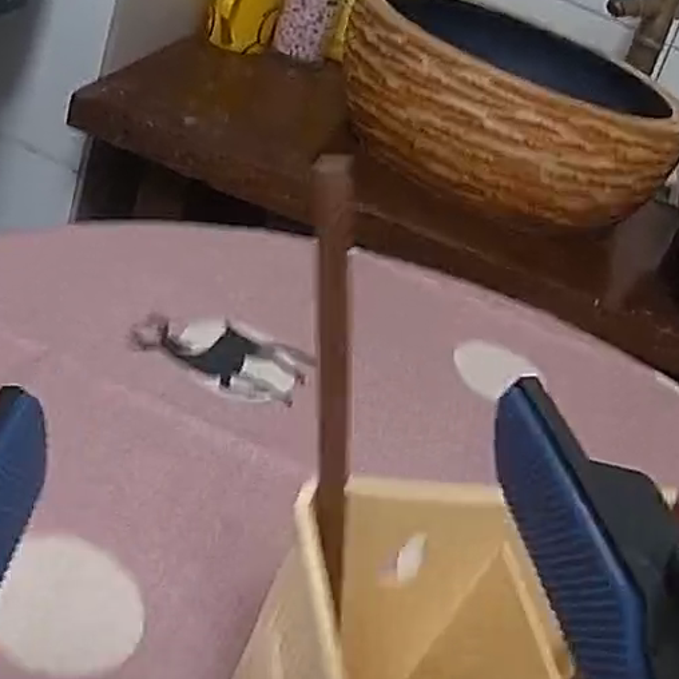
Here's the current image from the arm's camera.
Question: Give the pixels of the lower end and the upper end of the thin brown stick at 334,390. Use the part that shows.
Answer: 330,626 and 334,153

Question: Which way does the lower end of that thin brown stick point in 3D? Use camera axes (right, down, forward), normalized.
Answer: x=0.00, y=0.93, z=0.37

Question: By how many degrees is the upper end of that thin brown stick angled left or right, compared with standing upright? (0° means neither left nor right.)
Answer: left by 21 degrees

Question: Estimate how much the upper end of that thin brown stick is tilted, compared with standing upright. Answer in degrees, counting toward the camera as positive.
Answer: -10

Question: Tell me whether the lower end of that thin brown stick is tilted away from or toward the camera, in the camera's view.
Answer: away

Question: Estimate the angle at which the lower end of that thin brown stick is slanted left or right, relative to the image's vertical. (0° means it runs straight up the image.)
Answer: 0 degrees

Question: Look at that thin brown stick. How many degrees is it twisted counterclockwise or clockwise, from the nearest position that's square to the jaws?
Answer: counterclockwise by 2 degrees

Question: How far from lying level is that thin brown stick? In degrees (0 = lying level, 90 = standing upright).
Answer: 67 degrees

